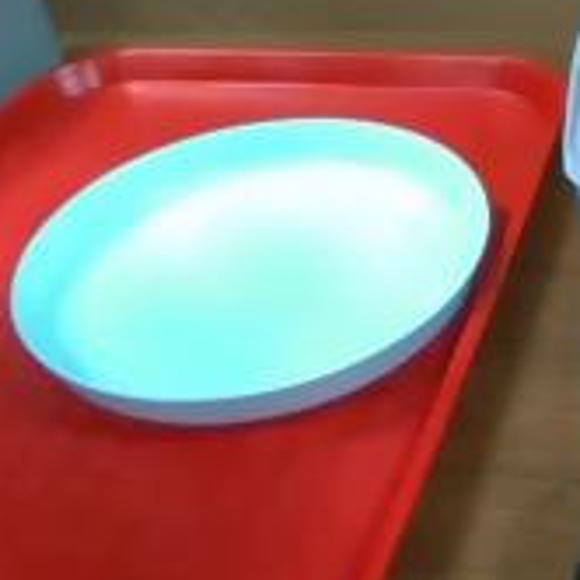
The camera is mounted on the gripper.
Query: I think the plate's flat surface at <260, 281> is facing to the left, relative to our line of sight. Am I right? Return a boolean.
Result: true
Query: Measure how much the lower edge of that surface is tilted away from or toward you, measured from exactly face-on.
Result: toward by 54 degrees
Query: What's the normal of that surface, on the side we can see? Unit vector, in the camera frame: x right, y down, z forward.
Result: [-0.18, -0.79, -0.58]
